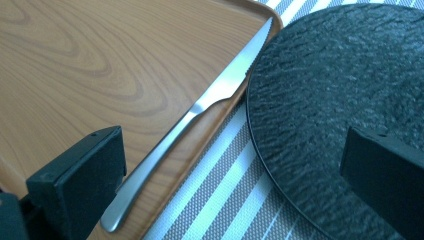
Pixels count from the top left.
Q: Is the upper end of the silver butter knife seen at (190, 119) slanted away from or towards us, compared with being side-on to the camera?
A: Away
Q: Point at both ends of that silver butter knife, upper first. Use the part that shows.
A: (276, 23) and (97, 223)
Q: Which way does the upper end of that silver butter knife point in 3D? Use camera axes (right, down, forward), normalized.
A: [0.63, -0.73, 0.26]
